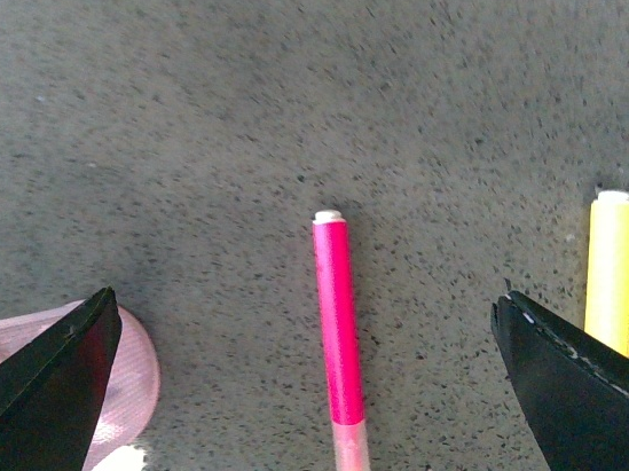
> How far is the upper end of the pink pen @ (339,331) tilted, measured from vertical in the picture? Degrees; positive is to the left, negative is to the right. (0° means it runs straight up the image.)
6
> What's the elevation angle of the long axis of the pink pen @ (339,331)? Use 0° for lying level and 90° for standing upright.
1 deg
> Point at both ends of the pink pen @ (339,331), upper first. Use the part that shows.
(327,210) and (352,470)
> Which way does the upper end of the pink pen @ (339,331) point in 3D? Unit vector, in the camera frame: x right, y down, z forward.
(-0.09, -1.00, 0.03)
